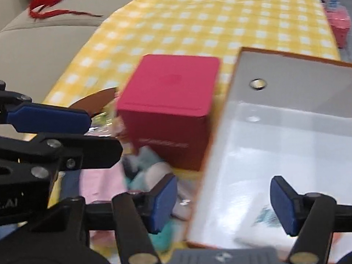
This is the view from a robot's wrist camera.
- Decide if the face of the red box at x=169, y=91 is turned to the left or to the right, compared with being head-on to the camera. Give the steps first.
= Normal (right, down, forward): [-0.15, -0.64, -0.76]
Result: Left
